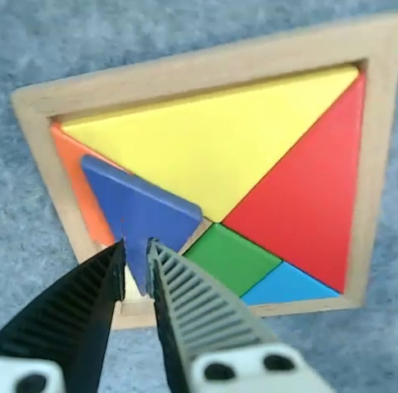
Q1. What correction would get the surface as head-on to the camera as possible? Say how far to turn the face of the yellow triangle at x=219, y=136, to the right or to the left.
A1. Turn it 6 degrees to the left.

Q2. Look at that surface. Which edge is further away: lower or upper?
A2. The lower edge.

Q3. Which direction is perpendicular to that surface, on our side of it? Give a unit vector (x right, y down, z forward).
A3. [0.05, 0.53, -0.85]

